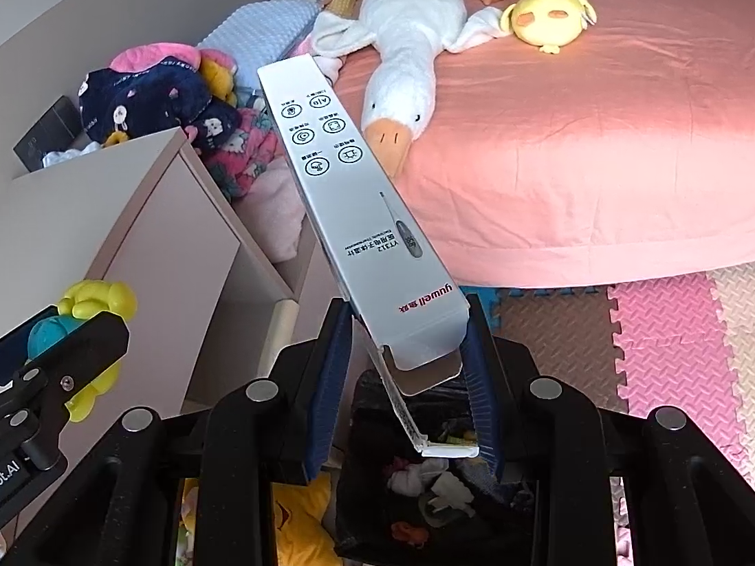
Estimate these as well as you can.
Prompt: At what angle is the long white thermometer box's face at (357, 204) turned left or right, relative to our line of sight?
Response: Left by 7 degrees.

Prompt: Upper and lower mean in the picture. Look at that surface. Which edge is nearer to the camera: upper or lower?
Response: Lower.

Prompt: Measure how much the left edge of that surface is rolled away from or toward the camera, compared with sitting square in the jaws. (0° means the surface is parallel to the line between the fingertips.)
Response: Away by 1 degree.

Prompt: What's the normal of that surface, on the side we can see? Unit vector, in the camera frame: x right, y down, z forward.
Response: [-0.06, -0.46, -0.88]

